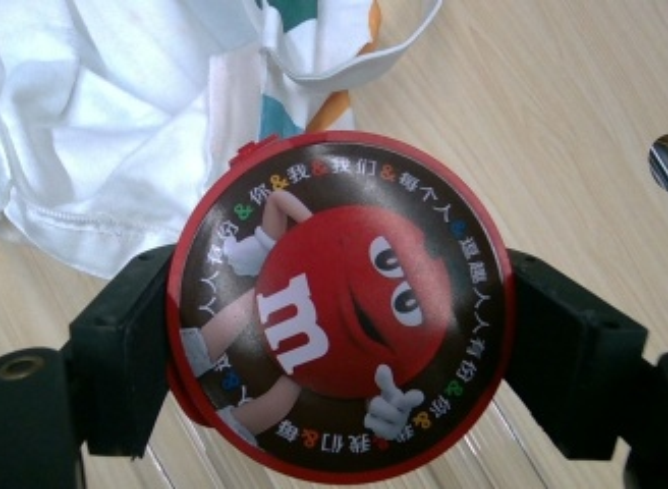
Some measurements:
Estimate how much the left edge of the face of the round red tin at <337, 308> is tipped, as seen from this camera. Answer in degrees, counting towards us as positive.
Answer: 8
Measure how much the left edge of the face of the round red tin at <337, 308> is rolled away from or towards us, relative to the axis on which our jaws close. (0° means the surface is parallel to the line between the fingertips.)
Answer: towards by 1°
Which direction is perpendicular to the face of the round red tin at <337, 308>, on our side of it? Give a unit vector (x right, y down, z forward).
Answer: (0.13, 0.00, -0.99)
